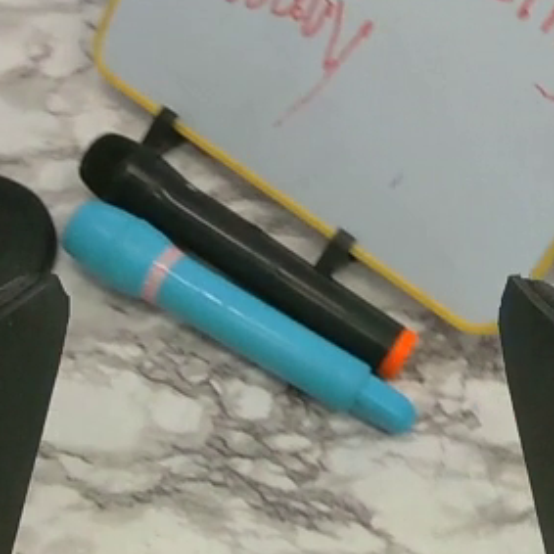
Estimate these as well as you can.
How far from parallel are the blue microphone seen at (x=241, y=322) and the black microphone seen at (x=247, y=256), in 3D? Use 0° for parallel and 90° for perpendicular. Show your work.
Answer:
Ends: left (x=68, y=220); right (x=414, y=423)
Axis, right to left (right, down, forward): [-0.86, -0.49, 0.11]
Other ends: right (x=405, y=361); left (x=88, y=148)
Other axis, left to right: [0.82, 0.55, -0.15]
Result: 5 degrees
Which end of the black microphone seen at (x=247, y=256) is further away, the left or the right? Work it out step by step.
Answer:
Ends: right (x=405, y=361); left (x=88, y=148)
Axis, left to right (right, down, forward): [0.82, 0.55, -0.15]
Result: left
